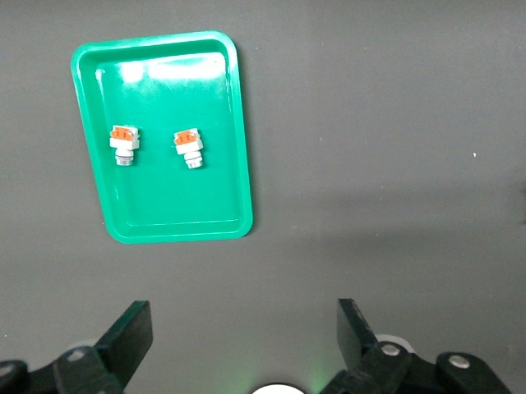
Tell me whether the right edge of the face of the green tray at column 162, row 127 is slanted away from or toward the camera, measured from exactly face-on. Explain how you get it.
Normal (right, down, forward): x=-0.07, y=0.25, z=-0.96
Result: Toward
